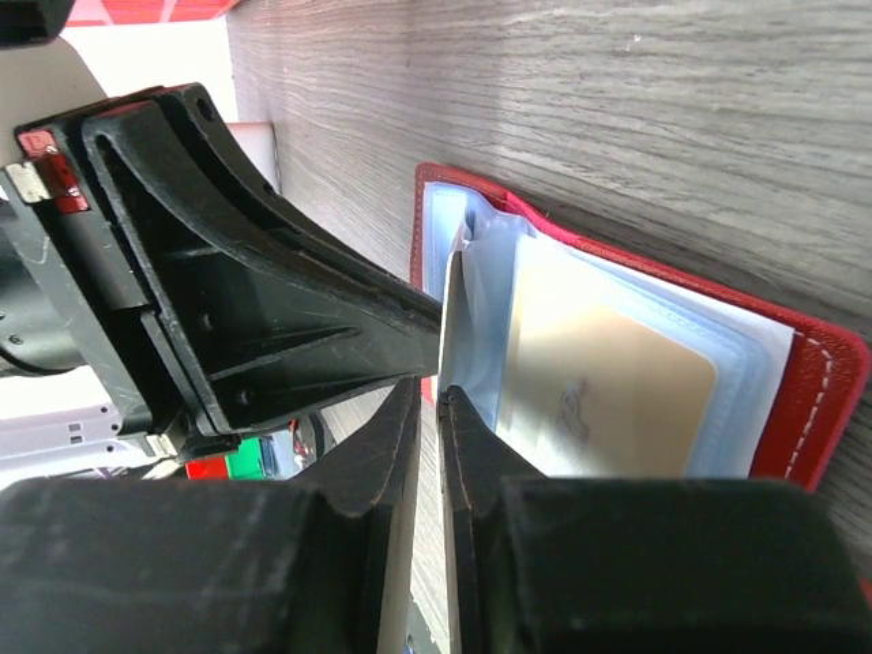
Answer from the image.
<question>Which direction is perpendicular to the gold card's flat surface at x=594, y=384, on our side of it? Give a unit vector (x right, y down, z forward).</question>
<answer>(-0.88, 0.16, -0.44)</answer>
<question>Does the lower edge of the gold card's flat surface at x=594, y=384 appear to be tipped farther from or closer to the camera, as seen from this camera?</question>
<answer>Farther from the camera</answer>
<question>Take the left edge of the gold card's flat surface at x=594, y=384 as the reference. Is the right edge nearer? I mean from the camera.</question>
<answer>Yep</answer>
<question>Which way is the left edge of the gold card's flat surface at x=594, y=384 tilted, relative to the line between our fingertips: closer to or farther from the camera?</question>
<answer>Farther from the camera</answer>
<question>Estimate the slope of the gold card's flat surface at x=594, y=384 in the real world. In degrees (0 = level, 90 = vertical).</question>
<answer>2 degrees</answer>
